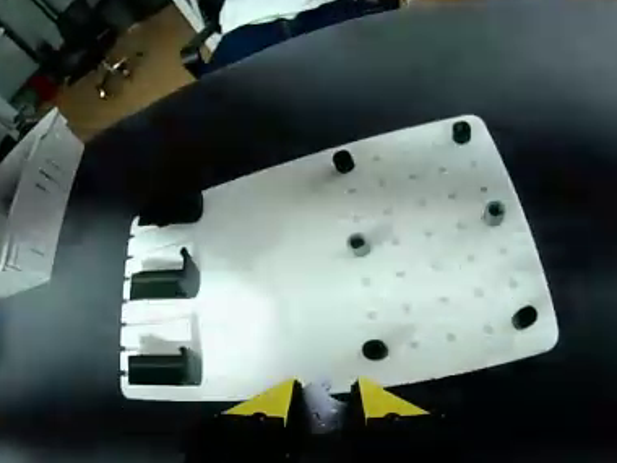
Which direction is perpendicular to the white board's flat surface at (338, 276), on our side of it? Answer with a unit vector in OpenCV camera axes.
(-0.35, -0.40, -0.85)
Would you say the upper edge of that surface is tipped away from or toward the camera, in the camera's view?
Away.
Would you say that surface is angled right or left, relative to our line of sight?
Left.
